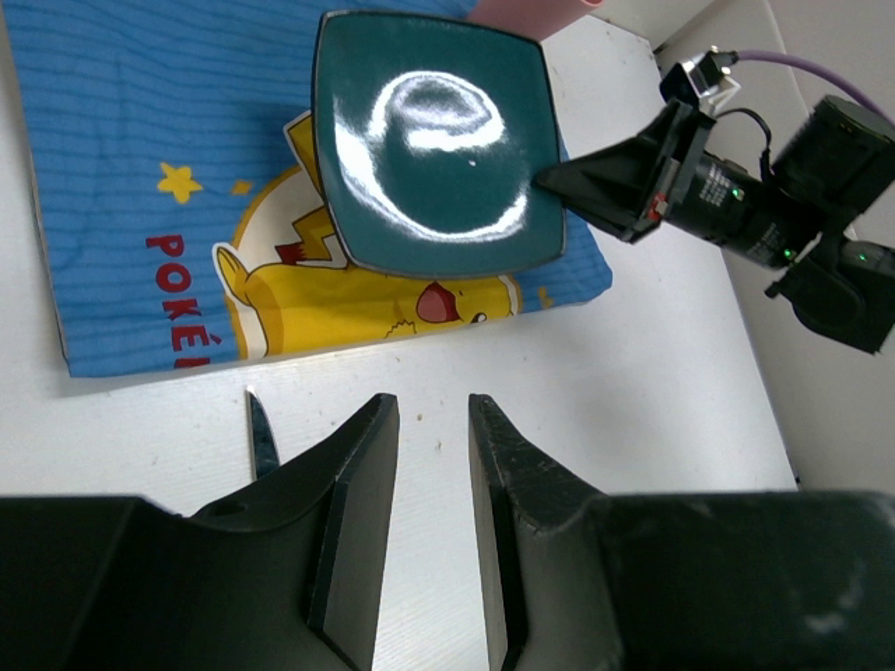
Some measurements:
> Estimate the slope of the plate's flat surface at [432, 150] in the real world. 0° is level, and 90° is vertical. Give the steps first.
Normal (right, down, forward): (0.43, -0.03, -0.90)
Up: (0.58, -0.26, -0.78)
Result: 17 degrees
